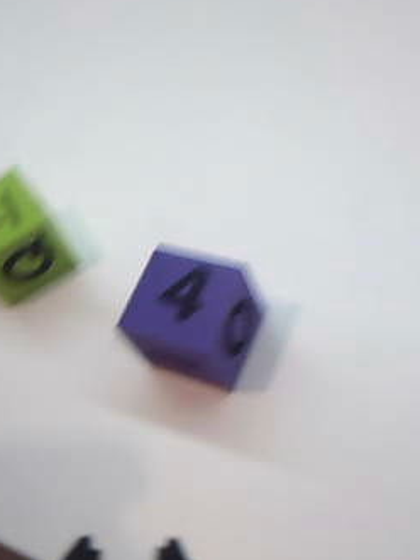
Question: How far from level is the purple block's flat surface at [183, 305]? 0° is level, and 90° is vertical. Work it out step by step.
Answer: Normal (right, down, forward): [-0.28, -0.51, -0.82]
Up: [-0.27, -0.50, -0.82]
Result: 1 degree

